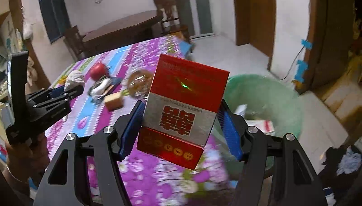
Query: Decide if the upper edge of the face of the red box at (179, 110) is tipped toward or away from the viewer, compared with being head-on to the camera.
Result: toward
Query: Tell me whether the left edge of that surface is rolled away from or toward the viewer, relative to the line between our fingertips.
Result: away
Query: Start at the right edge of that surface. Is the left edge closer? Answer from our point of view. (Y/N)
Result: N
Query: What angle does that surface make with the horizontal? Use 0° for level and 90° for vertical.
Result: 51°
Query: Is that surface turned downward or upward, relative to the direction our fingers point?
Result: up
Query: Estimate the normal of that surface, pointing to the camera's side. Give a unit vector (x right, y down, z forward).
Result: [-0.15, 0.13, -0.98]
